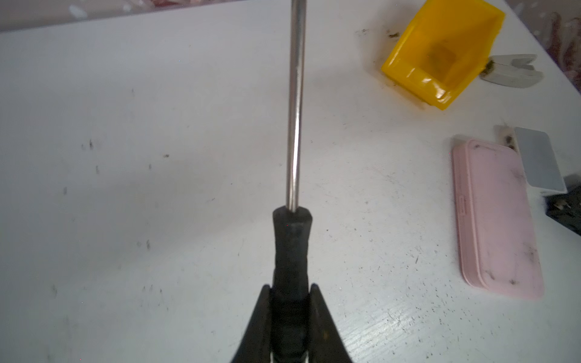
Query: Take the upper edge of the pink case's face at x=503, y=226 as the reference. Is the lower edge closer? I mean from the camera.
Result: yes
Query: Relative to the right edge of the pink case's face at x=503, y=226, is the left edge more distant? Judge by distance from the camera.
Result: no
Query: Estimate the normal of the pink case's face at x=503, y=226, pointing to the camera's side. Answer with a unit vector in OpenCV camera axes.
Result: [0.09, -0.30, -0.95]
